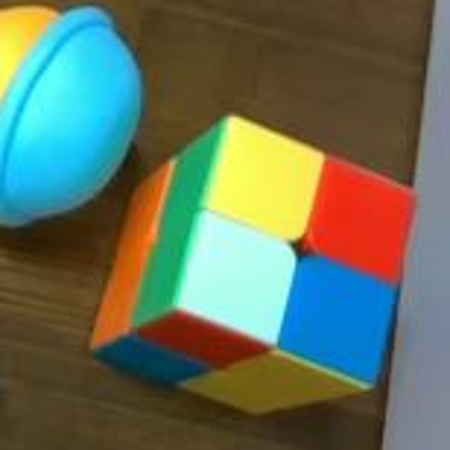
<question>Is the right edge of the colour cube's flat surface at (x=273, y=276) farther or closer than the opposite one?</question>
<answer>Farther</answer>
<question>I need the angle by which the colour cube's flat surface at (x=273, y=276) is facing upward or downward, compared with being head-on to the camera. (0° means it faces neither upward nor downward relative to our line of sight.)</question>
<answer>15 deg up</answer>
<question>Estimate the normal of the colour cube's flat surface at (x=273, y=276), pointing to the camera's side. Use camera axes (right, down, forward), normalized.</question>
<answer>x=0.44, y=-0.27, z=-0.86</answer>
